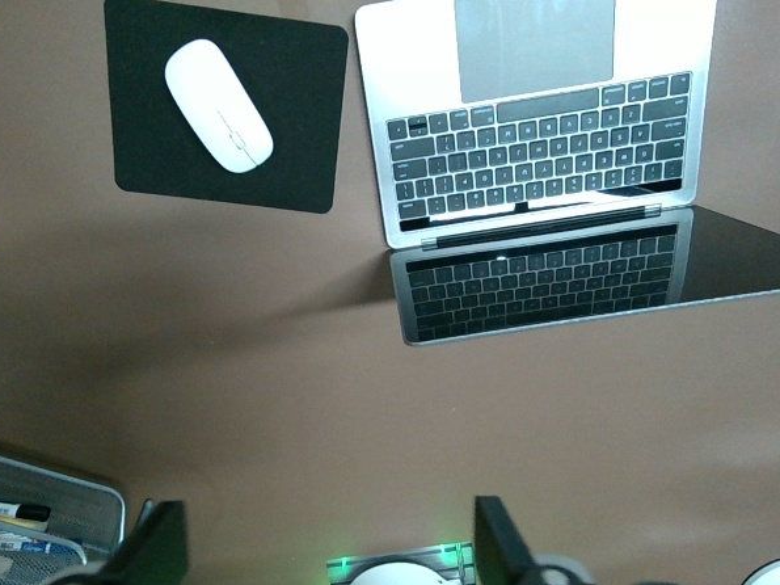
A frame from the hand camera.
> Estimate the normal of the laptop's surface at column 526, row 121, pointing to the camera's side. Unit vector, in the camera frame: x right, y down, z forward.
(0.06, 0.34, -0.94)
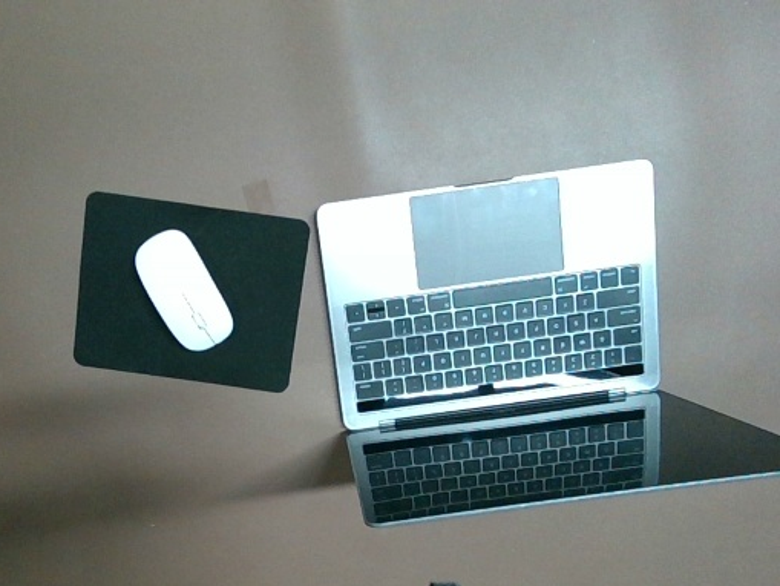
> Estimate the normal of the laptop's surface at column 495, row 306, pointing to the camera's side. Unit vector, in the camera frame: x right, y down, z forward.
(0.15, 0.04, -0.99)
